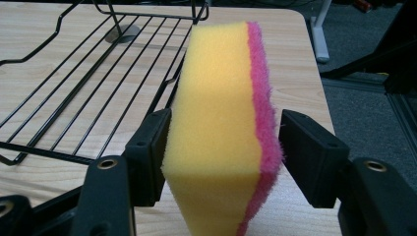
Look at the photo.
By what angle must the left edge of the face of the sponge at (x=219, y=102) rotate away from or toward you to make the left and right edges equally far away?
Turn it toward me by 4 deg.
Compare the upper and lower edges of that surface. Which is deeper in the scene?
Upper.
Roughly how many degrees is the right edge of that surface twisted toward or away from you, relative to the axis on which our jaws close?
Toward by 6 deg.
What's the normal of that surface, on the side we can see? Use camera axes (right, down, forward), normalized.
x=-0.10, y=-0.61, z=-0.79
